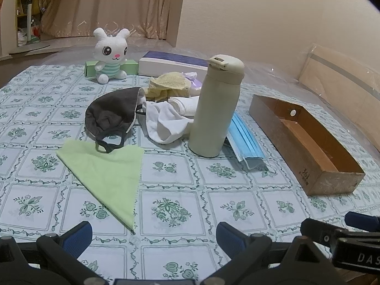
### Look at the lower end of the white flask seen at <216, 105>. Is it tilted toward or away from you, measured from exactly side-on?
away from me

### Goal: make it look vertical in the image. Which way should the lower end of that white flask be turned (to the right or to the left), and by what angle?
turn it 15 deg to the right

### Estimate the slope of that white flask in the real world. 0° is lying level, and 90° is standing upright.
86 deg

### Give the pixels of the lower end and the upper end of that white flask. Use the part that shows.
<201, 156> and <229, 55>

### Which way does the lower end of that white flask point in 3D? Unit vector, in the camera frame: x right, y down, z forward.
(-0.22, 0.85, 0.48)

